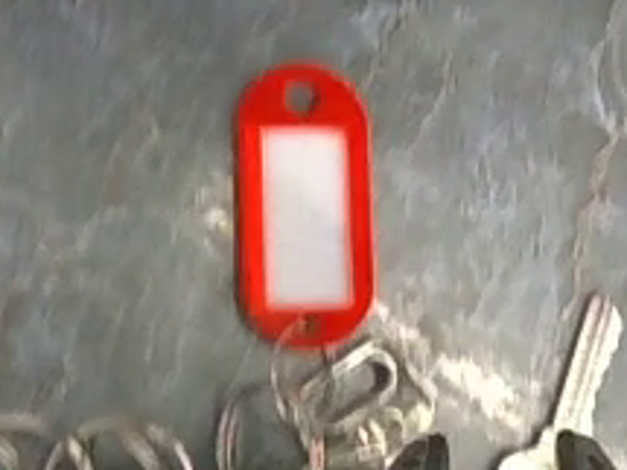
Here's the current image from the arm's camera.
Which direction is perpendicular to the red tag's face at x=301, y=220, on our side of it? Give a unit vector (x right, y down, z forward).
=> x=0.20, y=-0.12, z=-0.97
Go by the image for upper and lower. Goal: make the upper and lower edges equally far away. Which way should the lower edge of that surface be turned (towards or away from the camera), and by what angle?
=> turn it 8° away from the camera
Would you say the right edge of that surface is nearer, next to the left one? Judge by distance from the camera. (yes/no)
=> no
